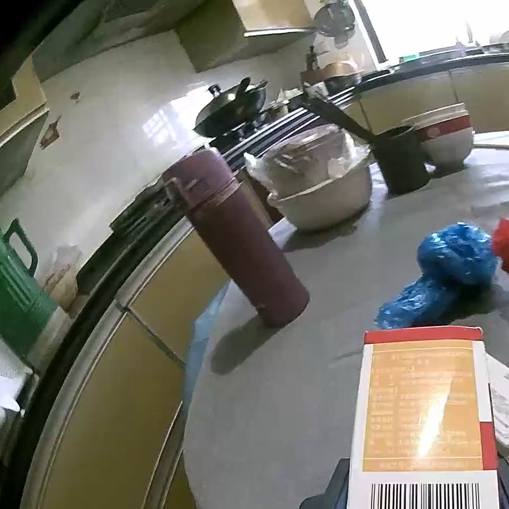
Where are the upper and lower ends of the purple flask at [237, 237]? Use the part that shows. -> [183, 155] and [297, 317]
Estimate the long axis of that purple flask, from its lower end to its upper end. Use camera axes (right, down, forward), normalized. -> [-0.56, -0.76, -0.34]
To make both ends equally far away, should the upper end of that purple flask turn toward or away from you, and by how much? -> turn it 17 deg away from me
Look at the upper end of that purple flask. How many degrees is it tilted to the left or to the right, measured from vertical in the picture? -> 35 deg left
